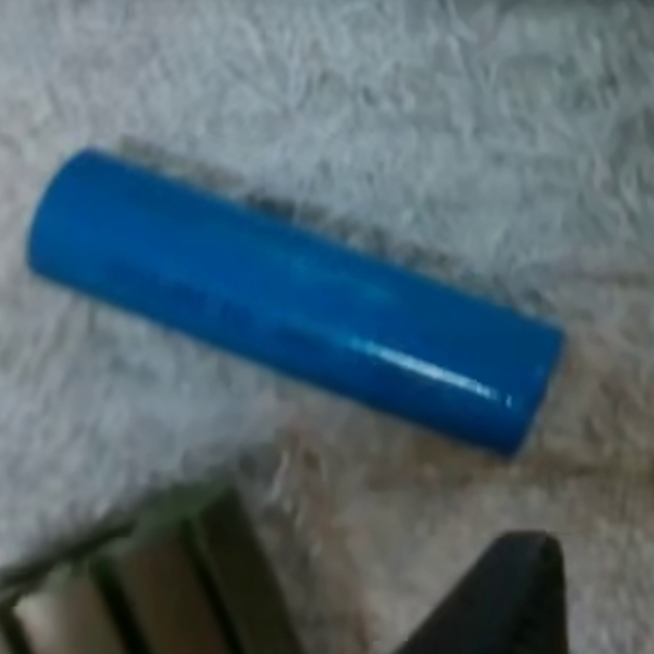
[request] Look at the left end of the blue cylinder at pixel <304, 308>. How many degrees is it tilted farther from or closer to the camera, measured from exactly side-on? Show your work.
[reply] Ends: left <42, 200>; right <539, 405>
Axis, right to left (right, down, forward): [-0.89, -0.39, 0.23]
Result: farther from the camera by 15 deg
